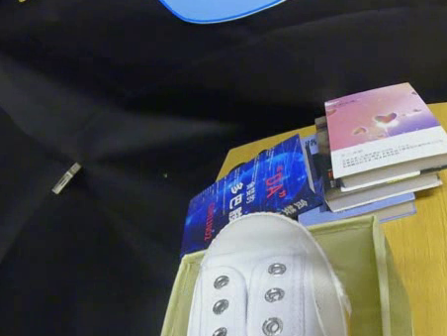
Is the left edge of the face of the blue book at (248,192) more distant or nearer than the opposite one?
More distant.

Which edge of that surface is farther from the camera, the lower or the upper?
The upper edge.

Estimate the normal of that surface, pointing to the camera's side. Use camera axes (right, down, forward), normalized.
x=-0.68, y=-0.63, z=-0.38

